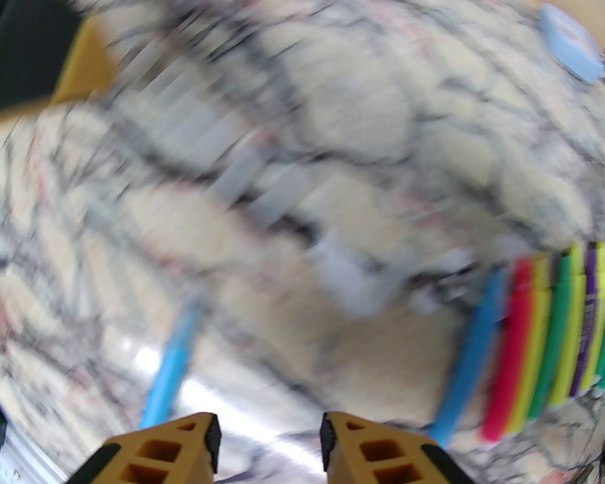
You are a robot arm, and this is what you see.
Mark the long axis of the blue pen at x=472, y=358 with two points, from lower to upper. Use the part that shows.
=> x=433, y=443 and x=498, y=267
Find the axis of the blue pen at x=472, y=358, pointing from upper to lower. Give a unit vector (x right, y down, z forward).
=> (-0.35, 0.92, -0.18)
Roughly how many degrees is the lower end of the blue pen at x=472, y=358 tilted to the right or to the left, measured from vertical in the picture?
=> To the left by 20 deg
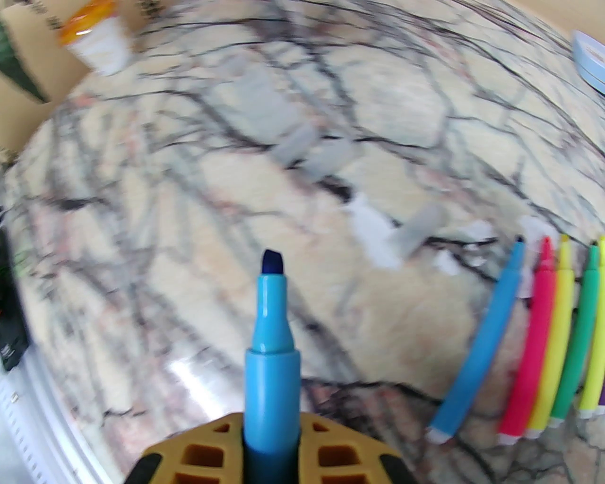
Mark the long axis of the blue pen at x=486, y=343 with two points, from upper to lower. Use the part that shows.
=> x=520, y=236 and x=433, y=443
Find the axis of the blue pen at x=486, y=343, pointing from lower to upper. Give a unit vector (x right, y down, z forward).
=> (0.50, -0.83, 0.24)
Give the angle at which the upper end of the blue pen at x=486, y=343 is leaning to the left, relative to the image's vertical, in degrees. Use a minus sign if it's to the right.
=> -23
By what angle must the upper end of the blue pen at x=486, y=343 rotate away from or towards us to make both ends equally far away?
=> Turn it towards us by 14 deg
